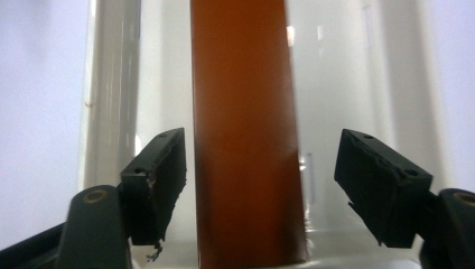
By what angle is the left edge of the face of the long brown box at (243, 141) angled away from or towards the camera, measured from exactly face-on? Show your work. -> Normal (right, down, forward): [0.05, -0.13, -0.99]
Result: 5 deg towards
